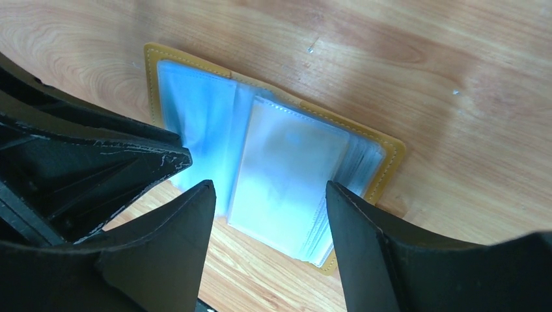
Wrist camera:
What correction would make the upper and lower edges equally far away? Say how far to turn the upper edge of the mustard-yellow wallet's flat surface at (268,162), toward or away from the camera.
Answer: Turn it away from the camera by 24 deg
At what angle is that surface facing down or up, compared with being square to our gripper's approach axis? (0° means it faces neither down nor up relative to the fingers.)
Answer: Up by 28 deg
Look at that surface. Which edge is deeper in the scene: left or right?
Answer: Left
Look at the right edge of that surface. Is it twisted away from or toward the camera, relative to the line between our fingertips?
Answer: Toward
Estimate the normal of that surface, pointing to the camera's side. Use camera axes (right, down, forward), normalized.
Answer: x=-0.37, y=0.36, z=-0.86
